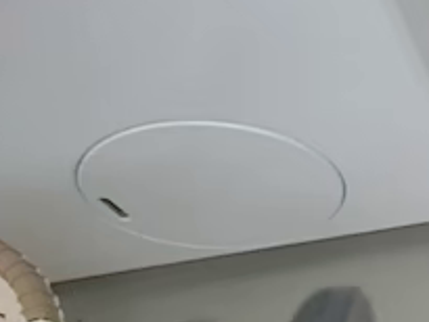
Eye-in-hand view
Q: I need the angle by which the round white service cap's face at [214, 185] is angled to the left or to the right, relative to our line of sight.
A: Left by 6 degrees.
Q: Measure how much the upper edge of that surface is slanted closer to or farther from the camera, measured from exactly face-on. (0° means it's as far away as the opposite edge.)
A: Closer by 60 degrees.
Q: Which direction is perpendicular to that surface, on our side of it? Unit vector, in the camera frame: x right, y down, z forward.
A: (-0.06, 0.86, -0.51)
